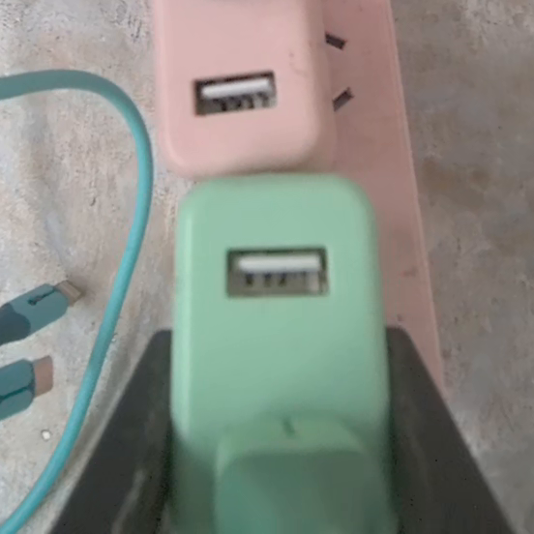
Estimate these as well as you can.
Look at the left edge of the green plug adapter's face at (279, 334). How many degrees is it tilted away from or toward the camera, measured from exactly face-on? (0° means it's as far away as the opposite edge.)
Away from the camera by 1°.

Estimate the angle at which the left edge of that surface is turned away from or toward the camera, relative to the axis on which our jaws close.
Away from the camera by 1°.

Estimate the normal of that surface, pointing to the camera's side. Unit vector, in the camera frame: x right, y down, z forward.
[-0.03, 0.00, -1.00]

